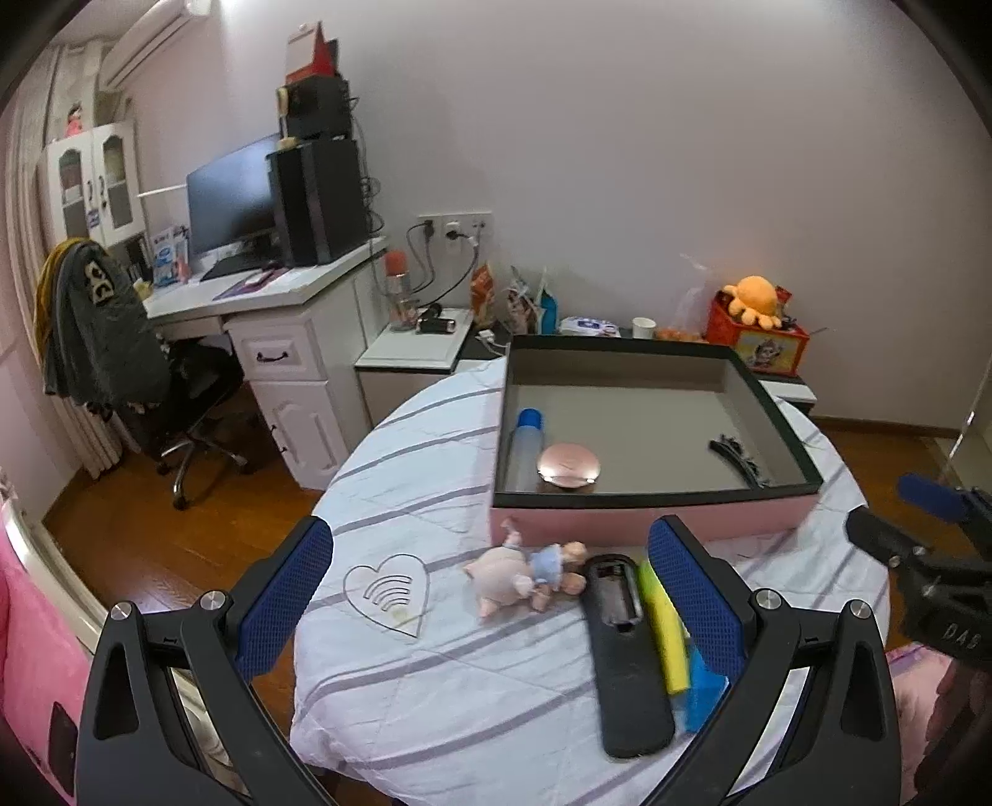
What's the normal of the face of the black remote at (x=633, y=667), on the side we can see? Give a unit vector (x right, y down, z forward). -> (-0.07, -0.79, -0.61)
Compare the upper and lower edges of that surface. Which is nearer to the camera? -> lower
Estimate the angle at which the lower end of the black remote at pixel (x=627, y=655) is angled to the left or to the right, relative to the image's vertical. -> right by 12°
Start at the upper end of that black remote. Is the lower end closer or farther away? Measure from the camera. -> closer
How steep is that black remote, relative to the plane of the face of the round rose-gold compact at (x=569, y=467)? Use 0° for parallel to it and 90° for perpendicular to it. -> 2°
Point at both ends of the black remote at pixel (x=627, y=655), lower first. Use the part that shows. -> (x=646, y=756) and (x=603, y=553)
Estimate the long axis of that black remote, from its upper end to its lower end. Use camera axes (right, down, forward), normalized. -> (0.06, 0.59, -0.80)
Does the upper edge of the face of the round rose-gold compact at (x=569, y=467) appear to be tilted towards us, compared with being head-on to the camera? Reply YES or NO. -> NO
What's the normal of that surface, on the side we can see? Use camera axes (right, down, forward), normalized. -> (-0.05, -0.79, -0.62)
